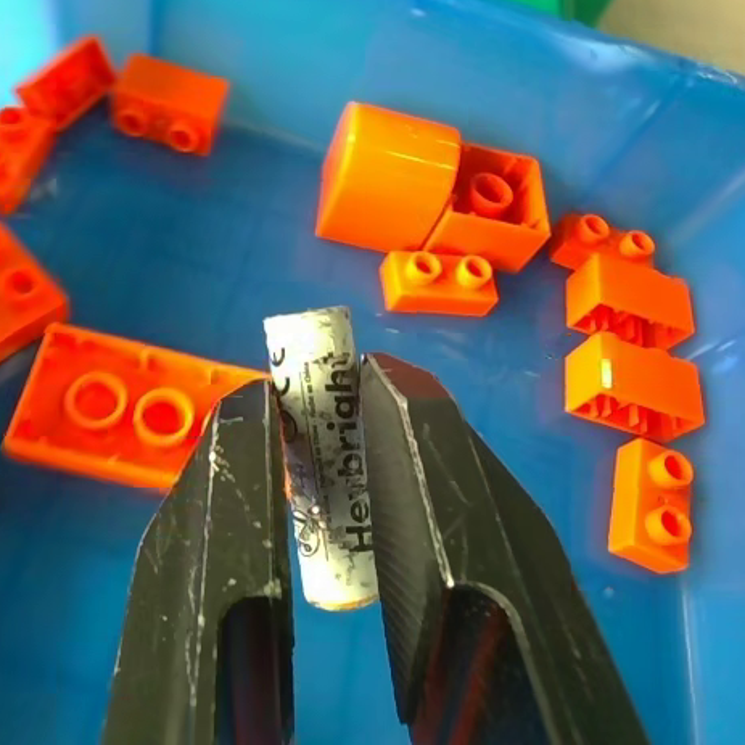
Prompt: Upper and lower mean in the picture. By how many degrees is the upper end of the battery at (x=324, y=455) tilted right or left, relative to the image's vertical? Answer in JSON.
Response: {"direction": "left", "degrees": 6}

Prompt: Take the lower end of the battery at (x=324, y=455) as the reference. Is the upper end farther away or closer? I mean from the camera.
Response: Closer

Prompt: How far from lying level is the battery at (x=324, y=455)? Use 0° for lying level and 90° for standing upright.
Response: 30 degrees

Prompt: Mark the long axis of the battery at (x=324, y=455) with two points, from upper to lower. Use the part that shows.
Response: (x=309, y=310) and (x=339, y=610)

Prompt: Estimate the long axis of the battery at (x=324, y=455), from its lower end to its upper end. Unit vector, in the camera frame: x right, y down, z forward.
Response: (-0.09, -0.99, -0.11)

